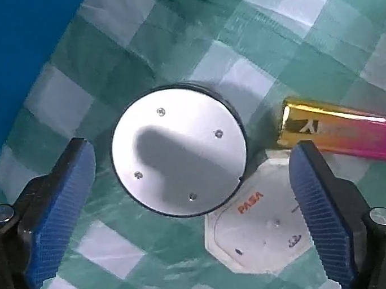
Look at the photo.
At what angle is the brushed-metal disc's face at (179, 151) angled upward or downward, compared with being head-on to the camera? 17 degrees down.
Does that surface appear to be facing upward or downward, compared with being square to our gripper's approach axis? Up.
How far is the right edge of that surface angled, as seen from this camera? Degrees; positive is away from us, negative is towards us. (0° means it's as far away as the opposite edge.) -7
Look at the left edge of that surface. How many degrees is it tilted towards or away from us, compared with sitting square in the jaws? 5 degrees away.
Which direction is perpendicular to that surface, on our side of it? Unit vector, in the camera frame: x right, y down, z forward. x=-0.09, y=0.27, z=-0.96
